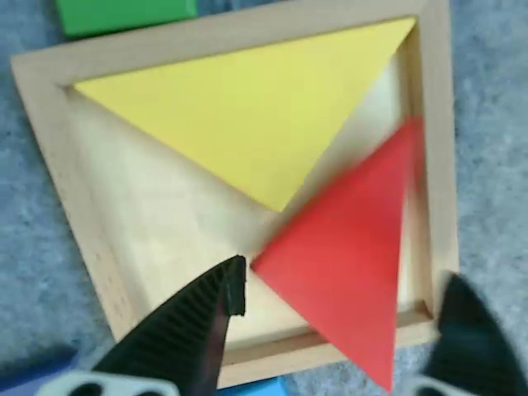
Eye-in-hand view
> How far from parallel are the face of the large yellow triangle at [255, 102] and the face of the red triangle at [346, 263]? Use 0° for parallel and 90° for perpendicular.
2°
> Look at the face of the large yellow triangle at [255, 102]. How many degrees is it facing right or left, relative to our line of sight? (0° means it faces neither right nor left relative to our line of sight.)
right by 3°
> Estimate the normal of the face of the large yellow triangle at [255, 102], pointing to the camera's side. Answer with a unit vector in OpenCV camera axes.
[0.08, 0.28, -0.96]
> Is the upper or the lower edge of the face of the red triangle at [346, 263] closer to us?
upper
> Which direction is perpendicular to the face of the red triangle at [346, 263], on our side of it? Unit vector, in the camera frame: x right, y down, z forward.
[0.05, 0.28, -0.96]
